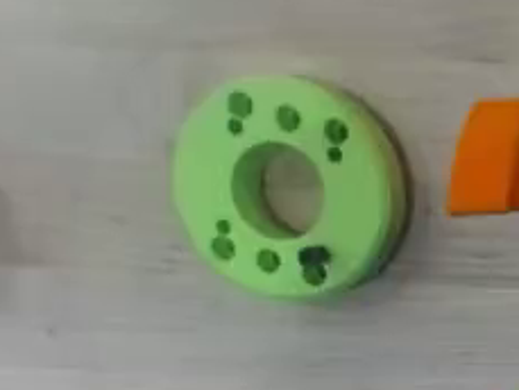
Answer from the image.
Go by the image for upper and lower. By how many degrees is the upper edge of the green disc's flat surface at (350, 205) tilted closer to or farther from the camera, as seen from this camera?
3° closer to the camera.
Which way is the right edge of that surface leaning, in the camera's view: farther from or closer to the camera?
Closer to the camera.
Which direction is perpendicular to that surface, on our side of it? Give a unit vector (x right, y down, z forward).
(-0.52, 0.04, -0.86)
